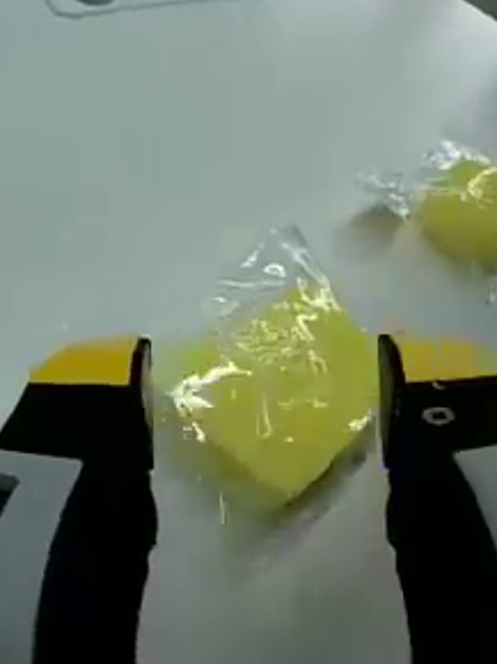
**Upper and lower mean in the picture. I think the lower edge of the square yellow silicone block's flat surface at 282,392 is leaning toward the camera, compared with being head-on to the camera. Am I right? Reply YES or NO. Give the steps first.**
Normal (right, down, forward): x=0.22, y=-0.47, z=-0.86
Result: YES

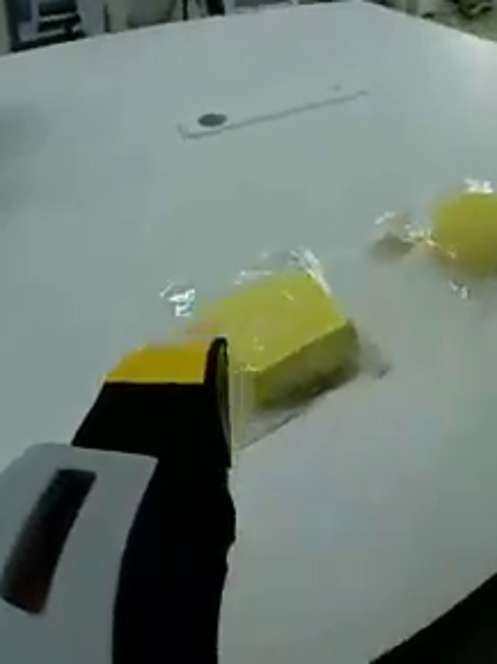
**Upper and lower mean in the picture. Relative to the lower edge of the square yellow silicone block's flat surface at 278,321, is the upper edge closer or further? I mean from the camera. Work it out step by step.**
Normal (right, down, forward): x=-0.13, y=-0.66, z=-0.74
Result: Further

